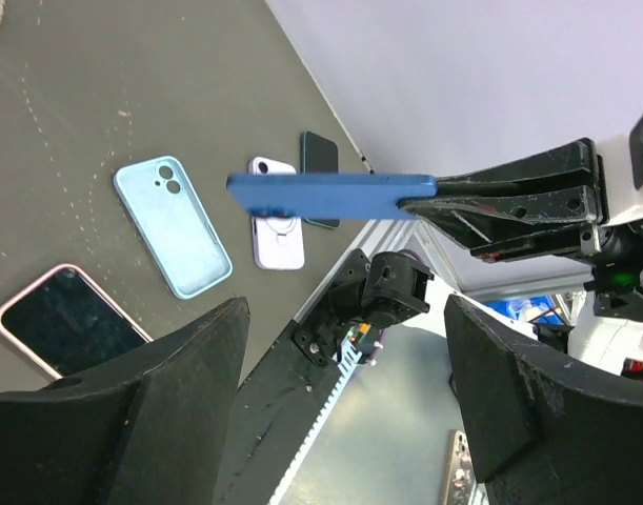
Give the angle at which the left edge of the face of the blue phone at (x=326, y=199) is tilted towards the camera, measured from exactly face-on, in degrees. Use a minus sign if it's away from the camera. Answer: -7
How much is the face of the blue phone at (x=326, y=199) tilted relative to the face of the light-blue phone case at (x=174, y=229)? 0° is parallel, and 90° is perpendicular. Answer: 86 deg.
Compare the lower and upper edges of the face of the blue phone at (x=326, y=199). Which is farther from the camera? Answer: Lower.
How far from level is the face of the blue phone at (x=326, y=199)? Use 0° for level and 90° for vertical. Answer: 86 deg.
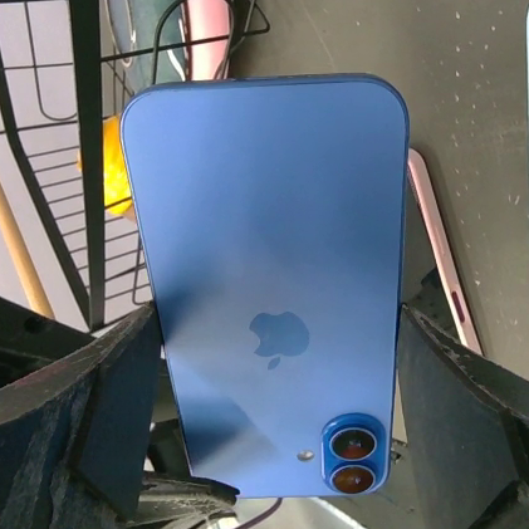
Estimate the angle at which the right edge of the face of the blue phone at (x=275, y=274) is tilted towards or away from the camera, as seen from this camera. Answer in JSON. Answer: {"direction": "towards", "degrees": 2}
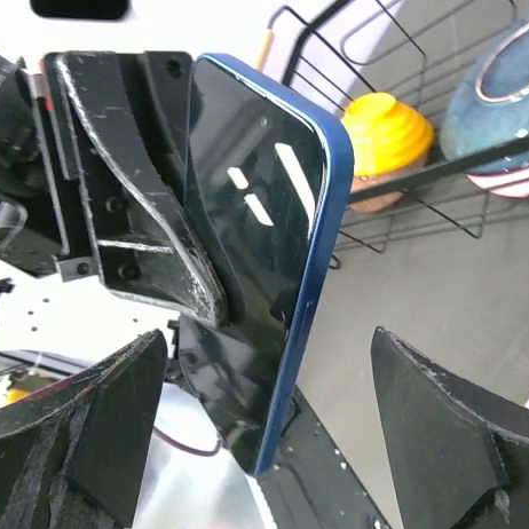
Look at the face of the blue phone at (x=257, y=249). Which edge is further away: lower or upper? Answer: Lower.
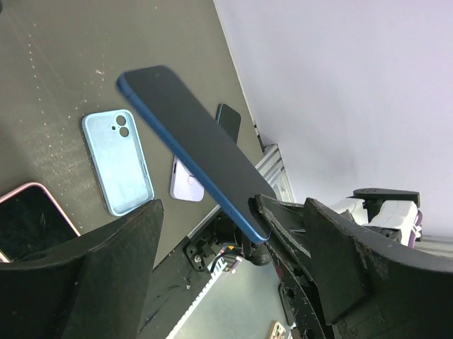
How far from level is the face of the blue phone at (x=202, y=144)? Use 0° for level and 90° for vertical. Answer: 29 deg.
